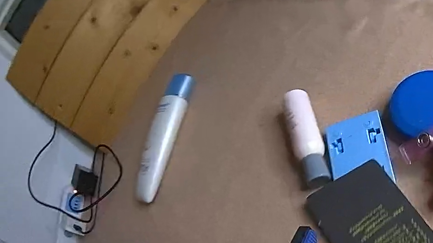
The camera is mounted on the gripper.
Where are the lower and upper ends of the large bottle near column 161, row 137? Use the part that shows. column 144, row 203 and column 186, row 73
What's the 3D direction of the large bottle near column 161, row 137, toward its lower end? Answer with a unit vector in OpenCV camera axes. (-0.30, 0.90, -0.31)
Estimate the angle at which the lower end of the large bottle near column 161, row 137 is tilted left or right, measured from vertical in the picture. Left by 18°
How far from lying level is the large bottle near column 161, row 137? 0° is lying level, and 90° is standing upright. 2°
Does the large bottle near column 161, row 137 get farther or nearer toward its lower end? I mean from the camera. Nearer
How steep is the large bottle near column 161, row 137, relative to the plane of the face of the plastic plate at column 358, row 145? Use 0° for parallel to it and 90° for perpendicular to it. 0°
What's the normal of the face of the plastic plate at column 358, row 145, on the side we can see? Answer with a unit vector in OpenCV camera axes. (-0.69, -0.43, -0.59)
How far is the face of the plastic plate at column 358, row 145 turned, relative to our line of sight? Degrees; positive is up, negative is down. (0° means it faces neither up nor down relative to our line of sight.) 23
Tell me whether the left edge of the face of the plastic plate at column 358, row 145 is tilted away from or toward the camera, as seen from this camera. Away
